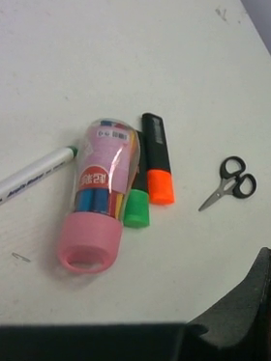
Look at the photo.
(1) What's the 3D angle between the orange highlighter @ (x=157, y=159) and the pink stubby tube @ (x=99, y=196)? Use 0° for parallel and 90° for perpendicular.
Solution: 14°.
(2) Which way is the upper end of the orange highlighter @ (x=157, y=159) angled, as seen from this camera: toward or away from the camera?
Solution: Away.
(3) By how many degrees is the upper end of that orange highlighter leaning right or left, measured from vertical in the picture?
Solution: Left by 8°.
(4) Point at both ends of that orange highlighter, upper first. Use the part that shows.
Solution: (x=151, y=113) and (x=163, y=204)
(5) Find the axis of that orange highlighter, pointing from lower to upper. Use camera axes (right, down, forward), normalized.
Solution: (-0.08, -0.88, 0.46)
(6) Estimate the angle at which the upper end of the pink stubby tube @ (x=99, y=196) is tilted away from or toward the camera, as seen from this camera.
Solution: Away by 27°.
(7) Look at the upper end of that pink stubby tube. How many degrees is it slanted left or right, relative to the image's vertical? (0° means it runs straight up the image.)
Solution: Right by 13°.
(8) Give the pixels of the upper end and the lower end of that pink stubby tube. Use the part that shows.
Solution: (x=117, y=120) and (x=82, y=273)
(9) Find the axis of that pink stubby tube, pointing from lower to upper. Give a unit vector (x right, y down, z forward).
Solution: (0.16, -0.86, 0.49)
